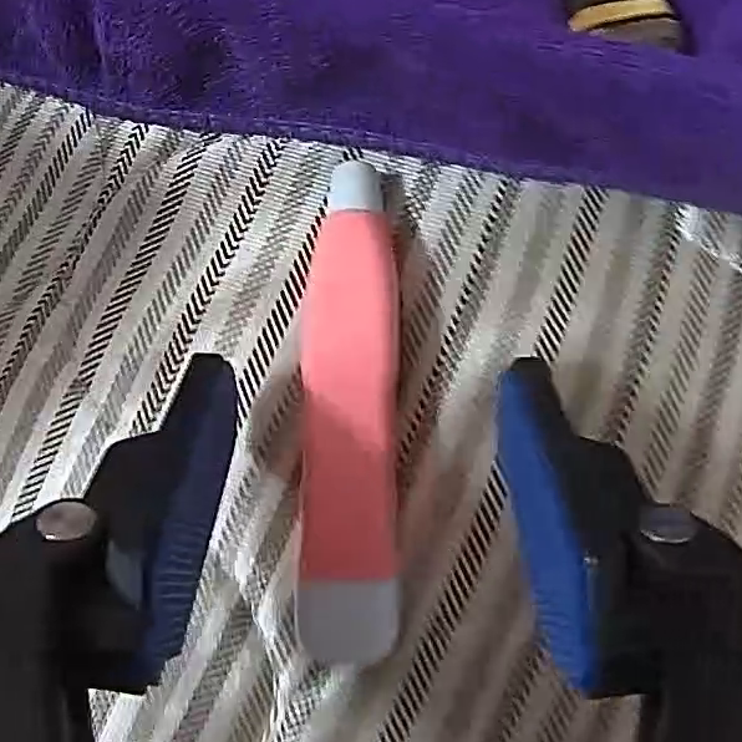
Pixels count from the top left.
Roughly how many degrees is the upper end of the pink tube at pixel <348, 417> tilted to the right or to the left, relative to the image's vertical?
right by 1°

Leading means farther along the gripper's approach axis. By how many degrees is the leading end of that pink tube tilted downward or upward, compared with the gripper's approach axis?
up by 47°

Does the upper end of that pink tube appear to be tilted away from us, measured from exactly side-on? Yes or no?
yes

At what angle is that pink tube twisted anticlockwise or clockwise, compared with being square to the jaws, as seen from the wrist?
clockwise by 1°

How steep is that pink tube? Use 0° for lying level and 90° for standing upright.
0°

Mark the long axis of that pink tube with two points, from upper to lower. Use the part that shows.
<353, 162> and <344, 670>

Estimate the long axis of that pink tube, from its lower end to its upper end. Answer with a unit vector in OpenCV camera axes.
x=0.01, y=-0.97, z=0.24

